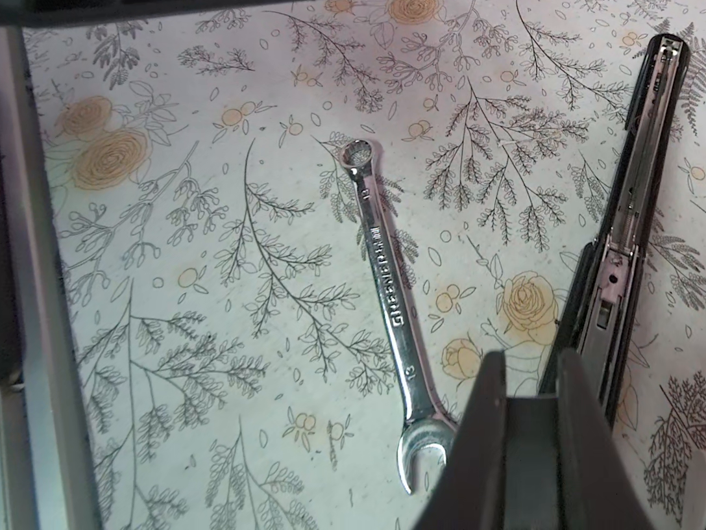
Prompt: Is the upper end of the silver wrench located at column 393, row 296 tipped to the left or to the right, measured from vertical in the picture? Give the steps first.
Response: Ends: upper column 355, row 140; lower column 438, row 478
Result: Left

